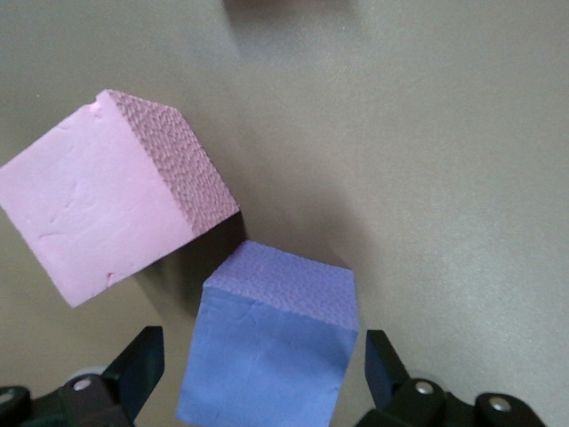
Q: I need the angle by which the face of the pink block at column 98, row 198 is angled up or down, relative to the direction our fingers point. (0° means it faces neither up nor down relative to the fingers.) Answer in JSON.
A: {"direction": "down", "degrees": 5}
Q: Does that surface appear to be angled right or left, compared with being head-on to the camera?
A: left
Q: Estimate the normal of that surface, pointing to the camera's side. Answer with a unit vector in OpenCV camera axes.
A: [-0.12, 0.17, -0.98]
